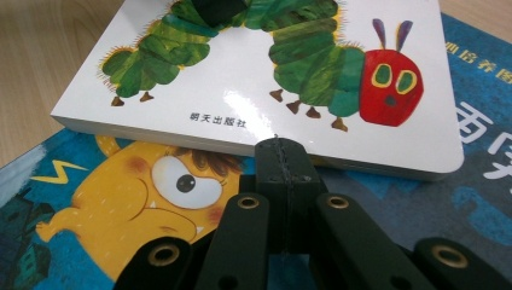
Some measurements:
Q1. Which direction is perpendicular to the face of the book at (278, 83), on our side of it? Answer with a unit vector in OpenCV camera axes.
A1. x=-0.06, y=-0.44, z=-0.90

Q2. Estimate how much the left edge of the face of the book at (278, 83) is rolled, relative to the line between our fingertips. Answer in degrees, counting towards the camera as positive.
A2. -4

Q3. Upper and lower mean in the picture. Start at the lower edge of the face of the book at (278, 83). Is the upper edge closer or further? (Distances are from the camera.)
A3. further

